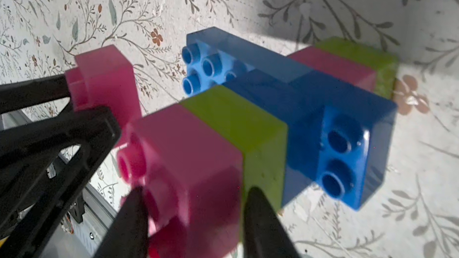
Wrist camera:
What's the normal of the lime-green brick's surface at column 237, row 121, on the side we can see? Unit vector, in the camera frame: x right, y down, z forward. x=0.06, y=-0.80, z=-0.60
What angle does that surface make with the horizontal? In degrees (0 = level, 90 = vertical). 89°
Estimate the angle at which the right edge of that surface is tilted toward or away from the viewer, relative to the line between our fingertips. Away by 1°
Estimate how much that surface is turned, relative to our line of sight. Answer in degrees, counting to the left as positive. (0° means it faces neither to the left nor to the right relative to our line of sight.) -7
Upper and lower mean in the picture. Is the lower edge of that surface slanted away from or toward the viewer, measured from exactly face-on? Toward
